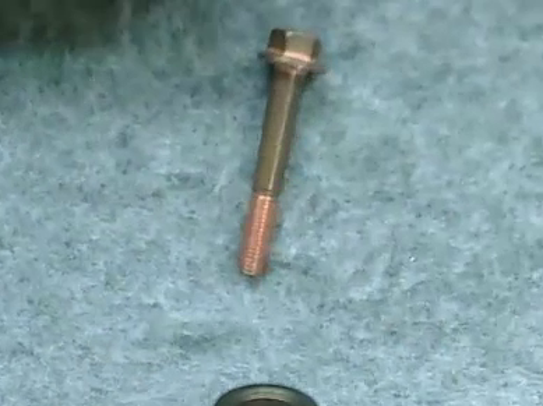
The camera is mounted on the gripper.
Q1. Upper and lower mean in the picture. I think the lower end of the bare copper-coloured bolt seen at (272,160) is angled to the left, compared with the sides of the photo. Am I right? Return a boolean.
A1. True

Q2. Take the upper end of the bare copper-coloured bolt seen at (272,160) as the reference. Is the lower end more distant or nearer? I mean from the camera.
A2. More distant.

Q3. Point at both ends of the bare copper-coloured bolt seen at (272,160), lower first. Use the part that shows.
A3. (250,275) and (297,31)

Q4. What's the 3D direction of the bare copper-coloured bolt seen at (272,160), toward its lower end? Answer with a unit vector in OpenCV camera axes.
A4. (-0.20, 0.95, 0.25)

